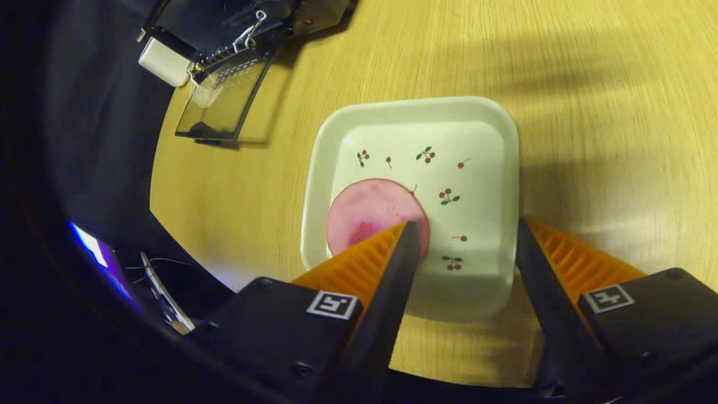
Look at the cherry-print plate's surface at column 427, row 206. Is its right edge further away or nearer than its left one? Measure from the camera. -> nearer
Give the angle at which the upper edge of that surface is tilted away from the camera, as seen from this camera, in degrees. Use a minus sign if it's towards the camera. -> 4
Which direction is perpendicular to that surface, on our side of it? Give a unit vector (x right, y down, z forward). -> (-0.60, -0.09, -0.80)
